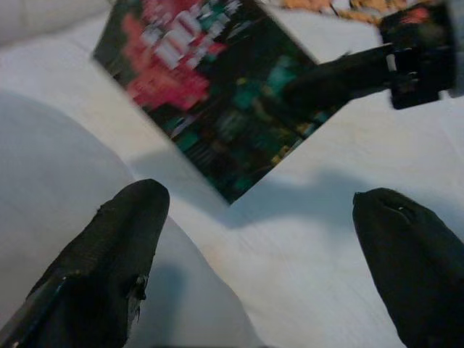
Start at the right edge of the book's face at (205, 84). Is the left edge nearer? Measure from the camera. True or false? False.
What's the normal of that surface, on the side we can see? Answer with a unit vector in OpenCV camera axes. [-0.34, 0.33, -0.88]
